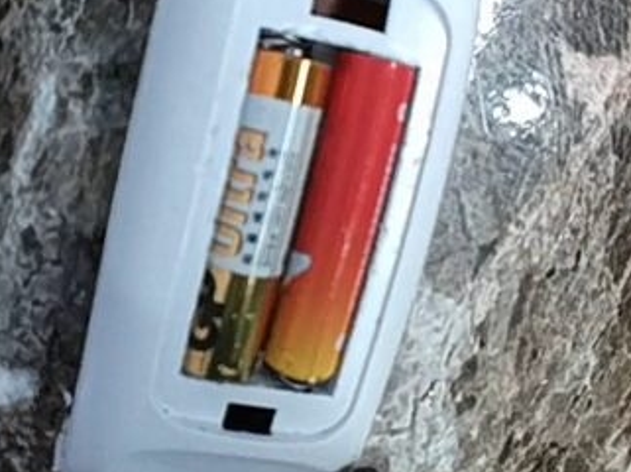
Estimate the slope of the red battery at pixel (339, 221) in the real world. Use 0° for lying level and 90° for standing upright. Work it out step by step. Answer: Ends: lower (298, 384); upper (373, 56)
Axis, upper to lower (right, down, forward): (-0.21, 0.96, 0.18)
Up: (0.28, 0.22, -0.93)
Result: 1 deg.
